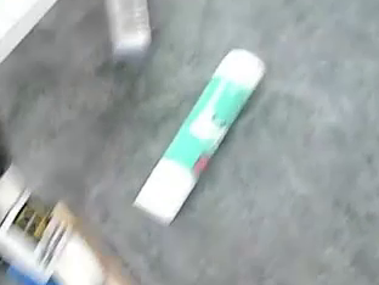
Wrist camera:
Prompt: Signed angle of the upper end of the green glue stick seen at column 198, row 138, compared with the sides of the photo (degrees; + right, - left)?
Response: 32

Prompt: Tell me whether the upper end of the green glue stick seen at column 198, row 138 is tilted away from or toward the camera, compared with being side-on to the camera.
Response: Away.

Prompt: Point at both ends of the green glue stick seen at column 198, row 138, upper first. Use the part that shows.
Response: column 251, row 53 and column 150, row 215

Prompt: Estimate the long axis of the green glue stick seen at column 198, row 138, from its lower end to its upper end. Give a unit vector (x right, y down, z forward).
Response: x=0.49, y=-0.81, z=0.32

